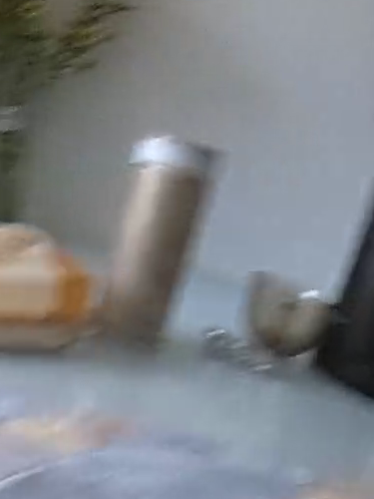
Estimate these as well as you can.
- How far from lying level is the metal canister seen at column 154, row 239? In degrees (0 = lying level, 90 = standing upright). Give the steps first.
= Ends: upper column 179, row 138; lower column 130, row 341
Axis, lower to upper (right, down, forward): (0.26, -0.96, -0.11)
Up: (0.31, -0.94, -0.12)
Result: 87 deg
